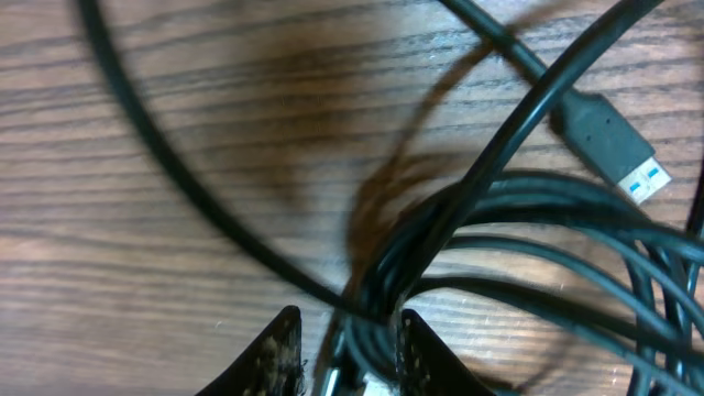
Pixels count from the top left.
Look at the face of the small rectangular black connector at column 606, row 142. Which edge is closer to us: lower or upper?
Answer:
Upper.
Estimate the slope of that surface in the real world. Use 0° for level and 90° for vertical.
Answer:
2°.
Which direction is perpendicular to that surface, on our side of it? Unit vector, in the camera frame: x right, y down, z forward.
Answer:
[-0.04, 0.32, -0.95]
